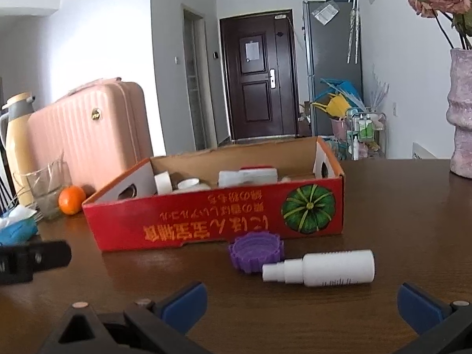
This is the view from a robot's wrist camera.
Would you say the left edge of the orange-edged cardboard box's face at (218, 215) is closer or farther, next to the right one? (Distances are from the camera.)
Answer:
farther
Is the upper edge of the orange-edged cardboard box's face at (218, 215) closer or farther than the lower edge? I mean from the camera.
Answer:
closer
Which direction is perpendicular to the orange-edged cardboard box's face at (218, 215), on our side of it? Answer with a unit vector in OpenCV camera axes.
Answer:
(-0.14, 0.37, -0.92)
